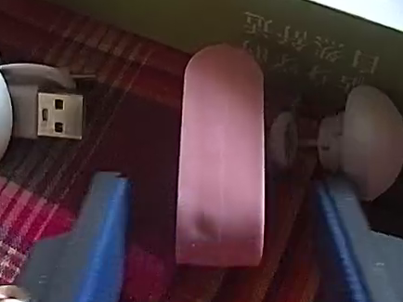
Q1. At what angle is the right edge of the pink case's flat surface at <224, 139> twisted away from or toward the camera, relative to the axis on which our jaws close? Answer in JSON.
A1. {"direction": "away", "degrees": 1}

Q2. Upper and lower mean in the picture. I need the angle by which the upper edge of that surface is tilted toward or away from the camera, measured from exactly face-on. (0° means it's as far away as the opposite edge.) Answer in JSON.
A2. {"direction": "away", "degrees": 22}

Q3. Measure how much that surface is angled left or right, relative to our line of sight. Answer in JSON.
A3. {"direction": "right", "degrees": 2}

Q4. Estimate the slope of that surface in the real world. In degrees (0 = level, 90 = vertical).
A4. 9°

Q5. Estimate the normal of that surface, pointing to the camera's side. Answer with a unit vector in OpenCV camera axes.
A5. [0.00, -0.35, -0.94]

